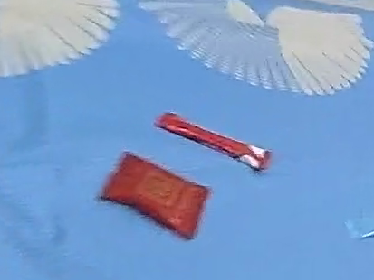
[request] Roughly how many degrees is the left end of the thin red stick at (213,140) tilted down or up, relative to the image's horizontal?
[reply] Up by 23 degrees.
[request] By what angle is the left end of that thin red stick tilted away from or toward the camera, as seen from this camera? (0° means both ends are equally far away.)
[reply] Away by 5 degrees.
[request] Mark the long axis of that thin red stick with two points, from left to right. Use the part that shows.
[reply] (156,117) and (270,164)
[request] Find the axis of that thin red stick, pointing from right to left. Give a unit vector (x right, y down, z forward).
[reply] (-0.92, -0.37, 0.13)
